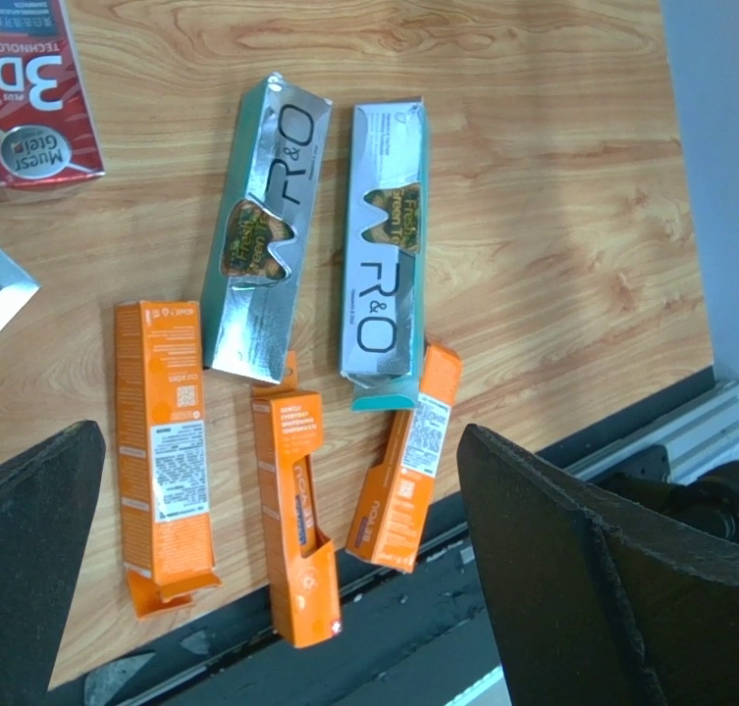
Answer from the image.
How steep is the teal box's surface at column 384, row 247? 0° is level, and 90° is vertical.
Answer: 41 deg
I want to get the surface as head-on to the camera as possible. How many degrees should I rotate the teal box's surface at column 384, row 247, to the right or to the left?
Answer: turn it 1 deg right
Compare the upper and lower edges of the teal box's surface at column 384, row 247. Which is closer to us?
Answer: lower
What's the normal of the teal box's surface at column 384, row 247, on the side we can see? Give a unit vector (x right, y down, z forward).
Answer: [-0.04, -0.08, -1.00]
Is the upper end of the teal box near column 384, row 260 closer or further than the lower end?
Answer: further
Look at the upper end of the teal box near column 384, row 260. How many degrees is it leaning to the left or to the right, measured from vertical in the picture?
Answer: 5 deg right
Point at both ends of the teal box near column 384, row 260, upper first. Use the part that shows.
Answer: column 398, row 99 and column 371, row 411
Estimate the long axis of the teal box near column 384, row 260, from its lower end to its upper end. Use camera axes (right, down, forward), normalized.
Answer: [0.09, -0.99, 0.07]
